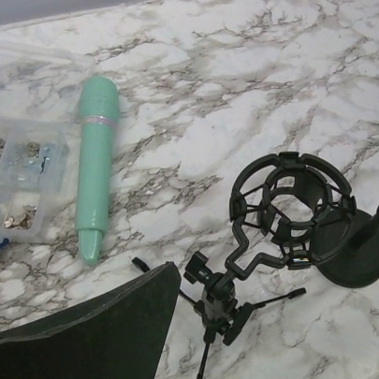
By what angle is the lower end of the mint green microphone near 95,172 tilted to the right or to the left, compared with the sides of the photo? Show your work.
Ends: lower 89,265; upper 101,76
Result: Left by 3°
